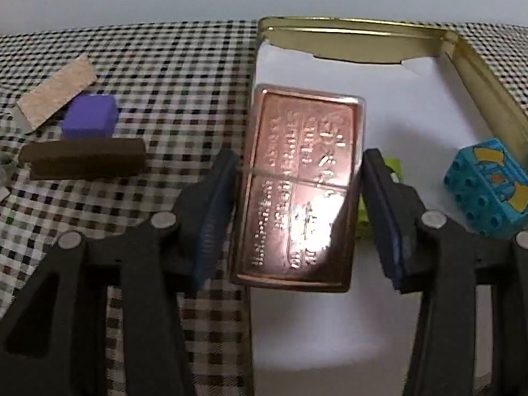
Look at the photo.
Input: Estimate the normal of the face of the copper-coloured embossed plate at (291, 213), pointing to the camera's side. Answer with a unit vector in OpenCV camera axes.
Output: x=0.00, y=-0.07, z=-1.00
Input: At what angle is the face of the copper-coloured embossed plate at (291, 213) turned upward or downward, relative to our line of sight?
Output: upward by 1 degree
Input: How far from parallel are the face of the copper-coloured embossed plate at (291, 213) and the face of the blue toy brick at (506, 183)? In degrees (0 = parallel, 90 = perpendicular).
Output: 30 degrees
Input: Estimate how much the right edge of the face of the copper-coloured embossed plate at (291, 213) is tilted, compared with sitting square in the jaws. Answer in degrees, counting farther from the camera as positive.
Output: 5
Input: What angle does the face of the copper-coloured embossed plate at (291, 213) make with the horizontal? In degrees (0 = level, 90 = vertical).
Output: 29 degrees
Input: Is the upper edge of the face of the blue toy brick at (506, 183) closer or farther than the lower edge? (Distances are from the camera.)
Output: farther
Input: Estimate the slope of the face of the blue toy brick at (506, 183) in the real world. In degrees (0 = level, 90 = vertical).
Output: 5 degrees
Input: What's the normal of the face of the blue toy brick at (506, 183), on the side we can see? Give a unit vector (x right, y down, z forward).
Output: x=-0.08, y=-0.56, z=-0.82
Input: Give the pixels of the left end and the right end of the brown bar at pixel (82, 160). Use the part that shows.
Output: (18, 161) and (146, 156)
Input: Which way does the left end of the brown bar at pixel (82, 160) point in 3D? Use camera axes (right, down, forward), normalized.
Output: x=-0.97, y=0.17, z=-0.16
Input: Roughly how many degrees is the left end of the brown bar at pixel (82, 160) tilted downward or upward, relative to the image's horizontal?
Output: downward by 2 degrees
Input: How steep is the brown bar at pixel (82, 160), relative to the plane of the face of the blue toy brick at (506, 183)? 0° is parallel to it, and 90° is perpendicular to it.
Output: 6 degrees
